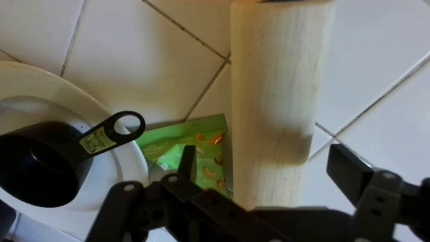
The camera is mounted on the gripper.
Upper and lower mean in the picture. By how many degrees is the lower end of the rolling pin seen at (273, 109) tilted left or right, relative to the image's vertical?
Left by 6 degrees.
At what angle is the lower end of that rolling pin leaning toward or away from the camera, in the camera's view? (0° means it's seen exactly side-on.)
Away by 29 degrees.
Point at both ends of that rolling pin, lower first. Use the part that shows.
(262, 212) and (284, 0)
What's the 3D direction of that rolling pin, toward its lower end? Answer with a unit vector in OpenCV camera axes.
(0.01, 0.89, 0.46)
